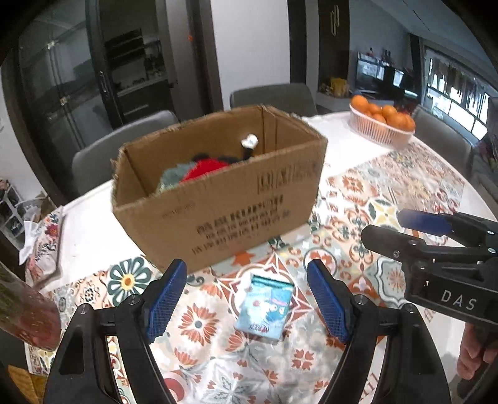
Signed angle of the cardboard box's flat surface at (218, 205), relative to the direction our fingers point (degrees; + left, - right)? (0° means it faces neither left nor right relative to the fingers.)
-28
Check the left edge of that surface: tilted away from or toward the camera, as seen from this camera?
Toward.
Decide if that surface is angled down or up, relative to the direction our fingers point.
Down.
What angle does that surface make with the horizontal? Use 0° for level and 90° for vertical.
89°.
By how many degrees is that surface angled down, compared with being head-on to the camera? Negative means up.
43
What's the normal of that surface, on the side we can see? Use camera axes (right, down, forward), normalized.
x=0.43, y=0.64, z=-0.64
